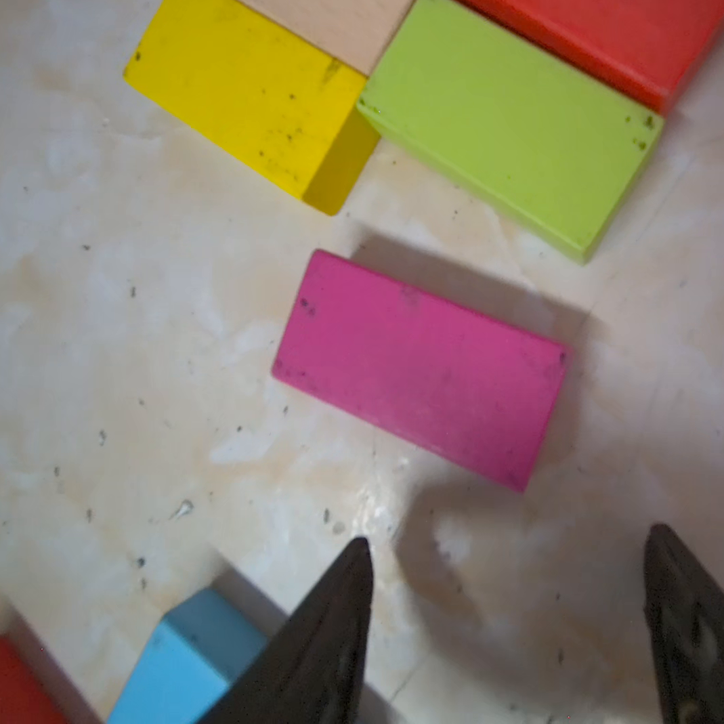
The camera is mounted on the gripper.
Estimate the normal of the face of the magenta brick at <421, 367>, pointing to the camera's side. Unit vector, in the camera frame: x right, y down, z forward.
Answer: x=-0.45, y=0.01, z=-0.89
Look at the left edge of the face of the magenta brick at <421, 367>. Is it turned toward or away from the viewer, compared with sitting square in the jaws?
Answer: away
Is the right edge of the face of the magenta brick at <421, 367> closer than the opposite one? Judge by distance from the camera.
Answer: yes
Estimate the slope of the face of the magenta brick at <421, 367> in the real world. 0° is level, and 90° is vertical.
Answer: 0°
